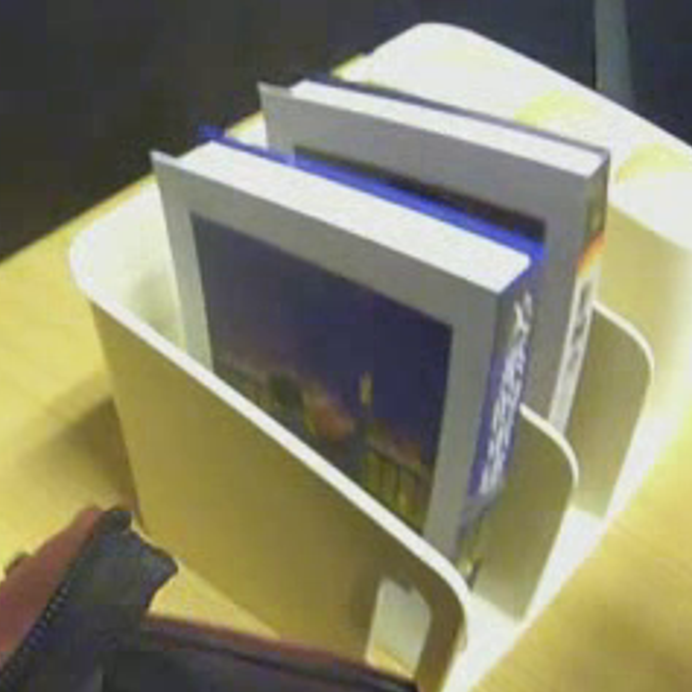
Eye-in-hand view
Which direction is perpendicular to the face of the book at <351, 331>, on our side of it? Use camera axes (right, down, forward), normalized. [-0.62, 0.46, -0.63]
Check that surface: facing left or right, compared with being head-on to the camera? Left.
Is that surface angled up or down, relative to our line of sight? Down.
